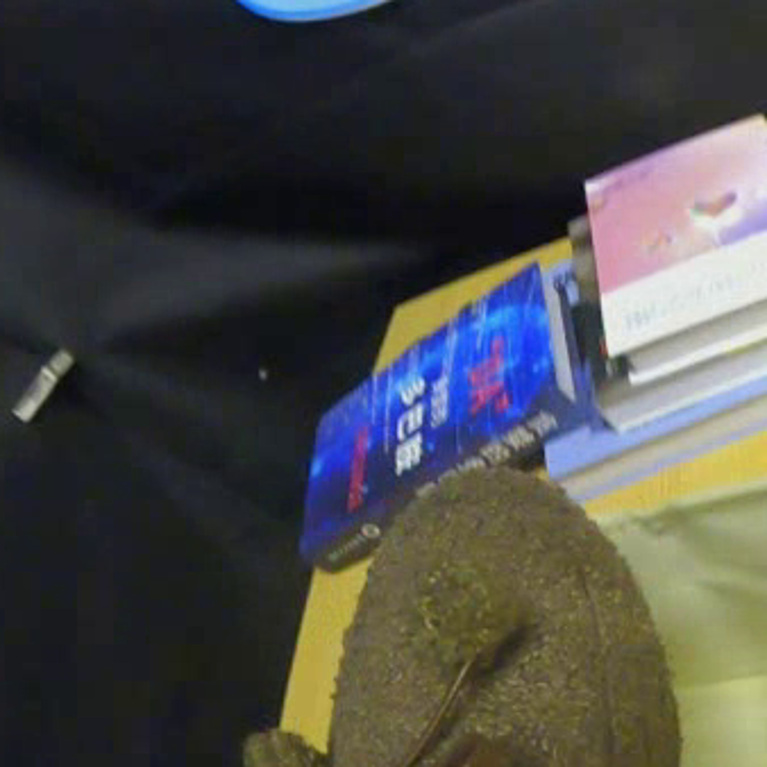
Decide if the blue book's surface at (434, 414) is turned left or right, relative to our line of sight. Left.
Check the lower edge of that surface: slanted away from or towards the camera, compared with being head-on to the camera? Towards the camera.
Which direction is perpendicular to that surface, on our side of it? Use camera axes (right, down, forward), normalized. x=-0.75, y=-0.52, z=-0.41
